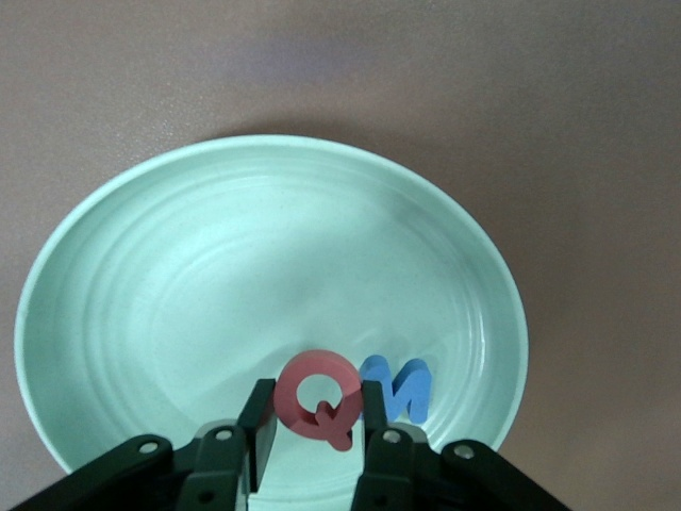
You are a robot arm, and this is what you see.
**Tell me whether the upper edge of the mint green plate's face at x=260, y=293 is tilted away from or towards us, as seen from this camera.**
towards

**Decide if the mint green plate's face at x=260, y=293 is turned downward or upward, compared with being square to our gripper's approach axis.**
down

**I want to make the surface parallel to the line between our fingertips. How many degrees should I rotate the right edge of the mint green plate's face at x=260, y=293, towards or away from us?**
turn it 3° towards us

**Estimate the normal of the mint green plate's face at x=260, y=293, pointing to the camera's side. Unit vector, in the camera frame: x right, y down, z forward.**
x=0.05, y=0.37, z=-0.93

